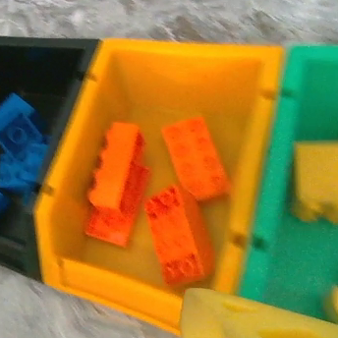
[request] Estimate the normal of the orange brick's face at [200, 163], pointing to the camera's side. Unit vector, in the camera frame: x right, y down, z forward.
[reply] x=-0.13, y=-0.39, z=-0.91
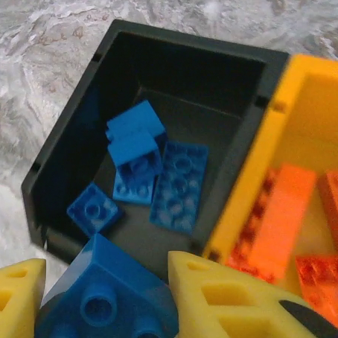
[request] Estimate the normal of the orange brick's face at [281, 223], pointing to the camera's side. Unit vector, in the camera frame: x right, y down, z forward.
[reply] x=-0.10, y=-0.24, z=-0.97
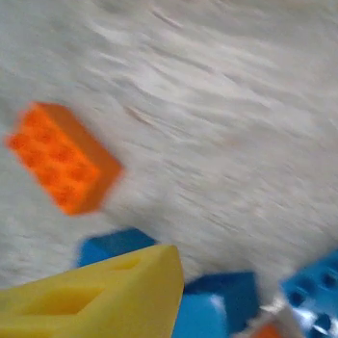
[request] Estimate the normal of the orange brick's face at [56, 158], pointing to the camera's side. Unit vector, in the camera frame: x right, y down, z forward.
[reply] x=-0.61, y=0.02, z=-0.79
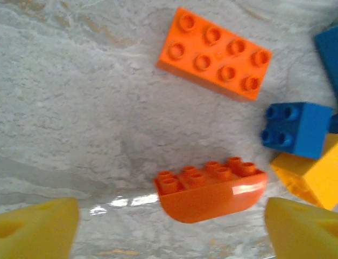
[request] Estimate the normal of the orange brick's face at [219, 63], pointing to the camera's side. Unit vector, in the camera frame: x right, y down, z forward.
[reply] x=0.16, y=0.13, z=-0.98
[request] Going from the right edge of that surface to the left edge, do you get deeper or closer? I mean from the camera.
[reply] Closer
